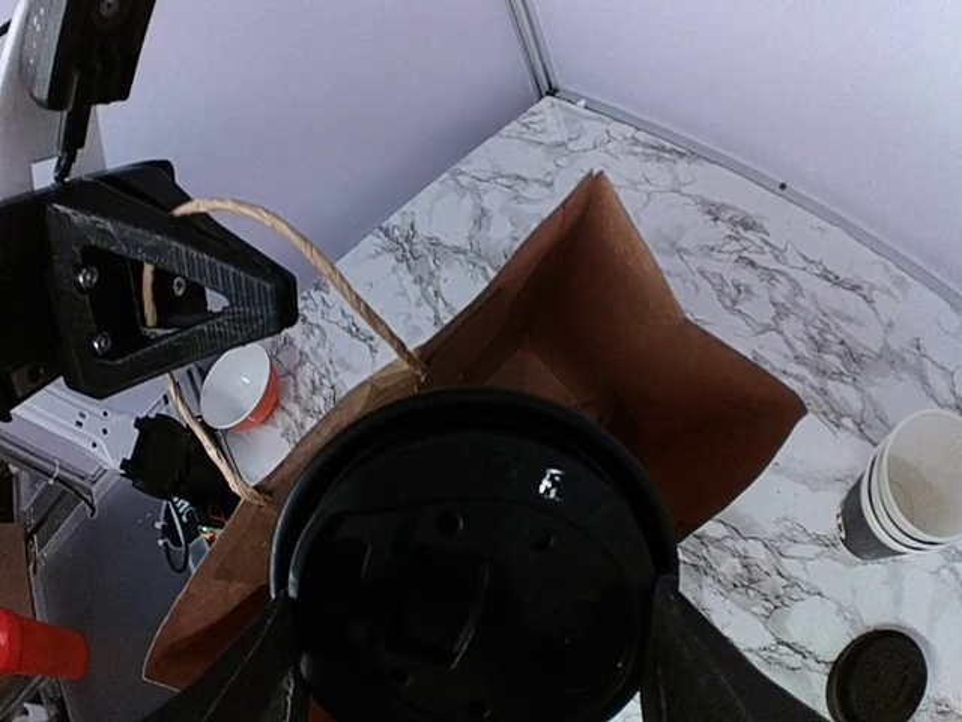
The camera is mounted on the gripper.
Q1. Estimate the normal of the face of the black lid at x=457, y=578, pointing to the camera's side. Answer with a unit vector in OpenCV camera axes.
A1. (0.03, -0.23, -0.97)

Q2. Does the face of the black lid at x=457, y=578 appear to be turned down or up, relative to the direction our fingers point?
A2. Up.

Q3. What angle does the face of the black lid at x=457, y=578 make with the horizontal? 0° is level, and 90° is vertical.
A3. 26°.

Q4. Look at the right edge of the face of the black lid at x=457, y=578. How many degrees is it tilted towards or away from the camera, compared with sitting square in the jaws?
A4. 0°.

